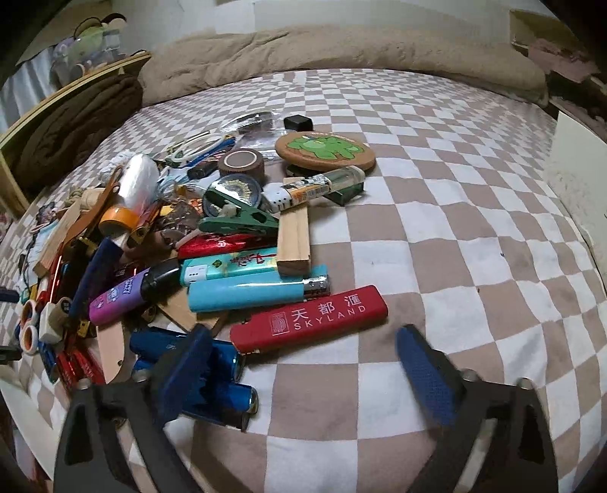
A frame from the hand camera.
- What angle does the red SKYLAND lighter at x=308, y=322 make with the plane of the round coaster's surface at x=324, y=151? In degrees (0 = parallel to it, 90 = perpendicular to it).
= 8 degrees
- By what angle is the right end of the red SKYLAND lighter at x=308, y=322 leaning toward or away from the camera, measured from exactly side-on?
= 4 degrees away from the camera
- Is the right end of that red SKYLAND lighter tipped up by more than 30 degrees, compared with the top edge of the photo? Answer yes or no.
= no
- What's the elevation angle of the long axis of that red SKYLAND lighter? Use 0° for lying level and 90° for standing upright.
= 4 degrees
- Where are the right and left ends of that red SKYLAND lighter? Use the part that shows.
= x=385, y=300 and x=230, y=339
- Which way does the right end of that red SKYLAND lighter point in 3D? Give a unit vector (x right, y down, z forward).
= x=0.97, y=-0.21, z=0.12
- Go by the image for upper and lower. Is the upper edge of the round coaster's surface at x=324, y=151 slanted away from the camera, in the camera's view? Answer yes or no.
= yes
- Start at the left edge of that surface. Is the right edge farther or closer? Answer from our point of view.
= farther
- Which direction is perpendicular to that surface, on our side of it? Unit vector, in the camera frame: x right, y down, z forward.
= x=0.08, y=-0.71, z=-0.70
